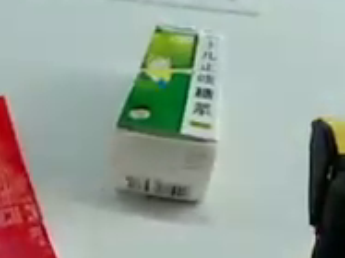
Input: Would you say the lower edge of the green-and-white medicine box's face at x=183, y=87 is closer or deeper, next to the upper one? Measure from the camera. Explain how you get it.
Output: Normal (right, down, forward): [0.12, -0.73, -0.67]
Result: closer
